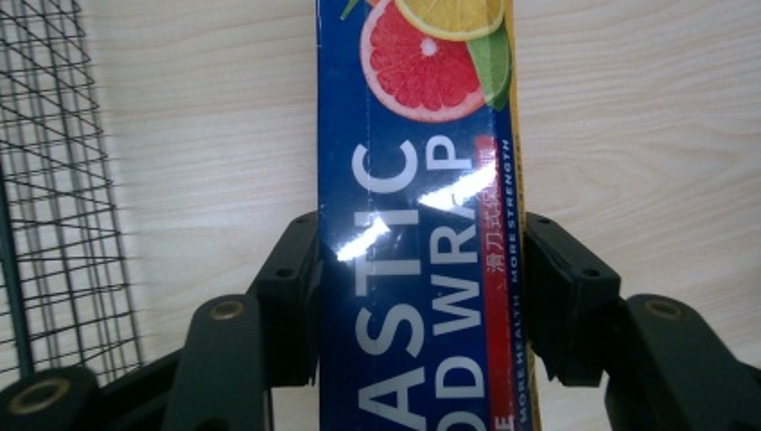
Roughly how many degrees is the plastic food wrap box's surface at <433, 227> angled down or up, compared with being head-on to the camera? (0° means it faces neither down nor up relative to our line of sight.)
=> 6° up.
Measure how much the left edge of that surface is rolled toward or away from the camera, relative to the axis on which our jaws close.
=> 1° away.
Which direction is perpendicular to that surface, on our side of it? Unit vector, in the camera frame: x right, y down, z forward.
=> x=-0.01, y=-0.14, z=-0.99
